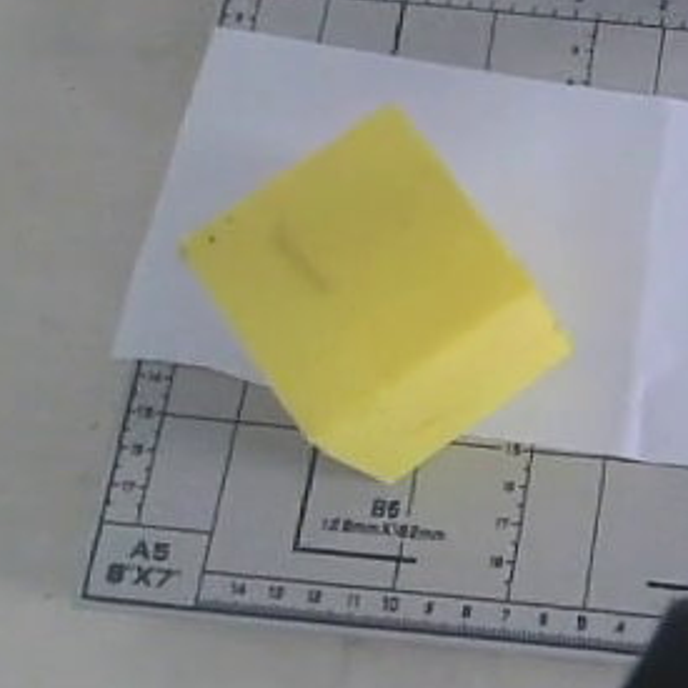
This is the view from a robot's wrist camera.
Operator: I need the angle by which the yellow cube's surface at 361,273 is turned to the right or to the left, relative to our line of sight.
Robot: 19° to the left
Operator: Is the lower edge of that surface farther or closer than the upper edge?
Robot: closer
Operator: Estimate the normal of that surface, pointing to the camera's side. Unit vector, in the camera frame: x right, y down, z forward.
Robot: [-0.32, -0.27, -0.91]
